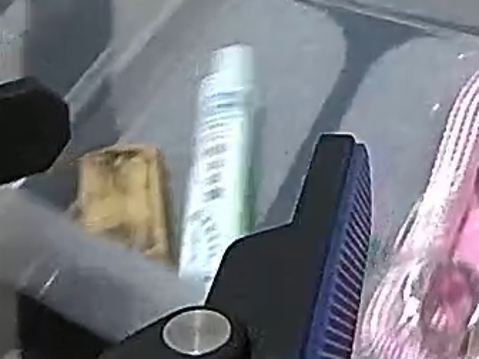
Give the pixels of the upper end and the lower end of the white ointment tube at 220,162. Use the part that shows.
234,43 and 209,281
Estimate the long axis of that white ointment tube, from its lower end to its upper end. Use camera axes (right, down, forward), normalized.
[0.09, -0.86, 0.50]
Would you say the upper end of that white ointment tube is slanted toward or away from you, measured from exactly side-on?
Away
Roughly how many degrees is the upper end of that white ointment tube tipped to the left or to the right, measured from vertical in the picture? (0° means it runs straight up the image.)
Right by 6 deg
